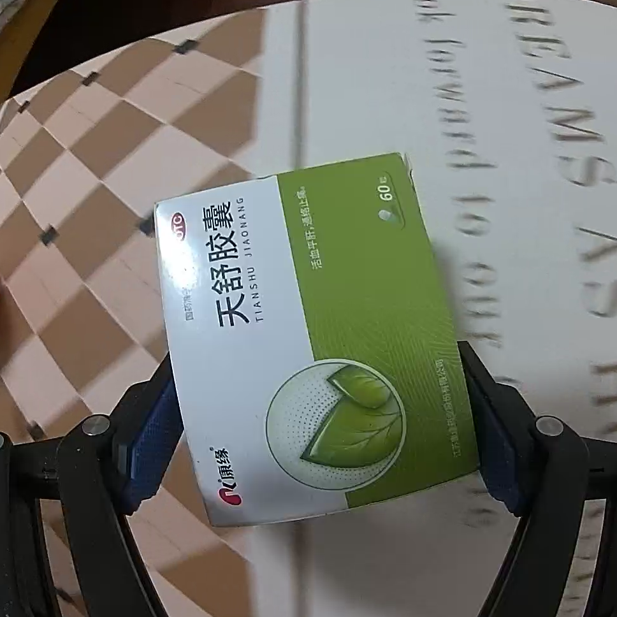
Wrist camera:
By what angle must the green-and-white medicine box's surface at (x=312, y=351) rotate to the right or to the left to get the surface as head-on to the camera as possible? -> Turn it 2 degrees right.
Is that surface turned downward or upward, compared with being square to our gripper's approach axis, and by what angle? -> 31 degrees up.
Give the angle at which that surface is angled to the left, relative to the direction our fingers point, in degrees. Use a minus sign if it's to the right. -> 1
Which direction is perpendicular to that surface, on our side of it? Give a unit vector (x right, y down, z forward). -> x=-0.05, y=-0.11, z=-0.99
